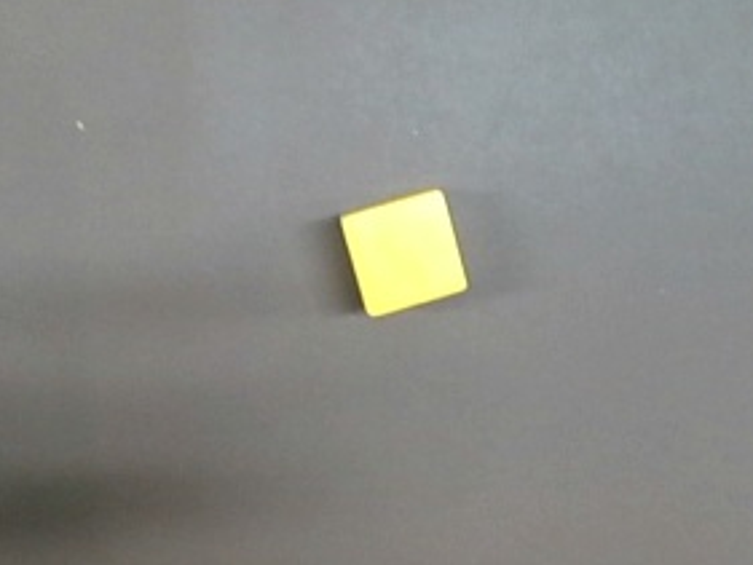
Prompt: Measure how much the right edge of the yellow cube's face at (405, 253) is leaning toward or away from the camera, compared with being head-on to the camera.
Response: 4° away from the camera

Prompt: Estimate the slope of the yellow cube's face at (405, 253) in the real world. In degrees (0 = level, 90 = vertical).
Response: 2°

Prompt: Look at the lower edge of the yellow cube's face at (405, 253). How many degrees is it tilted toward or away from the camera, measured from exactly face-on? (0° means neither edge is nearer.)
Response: 3° away from the camera

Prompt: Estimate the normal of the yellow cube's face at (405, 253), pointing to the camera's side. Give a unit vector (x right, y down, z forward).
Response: [0.05, 0.08, -1.00]

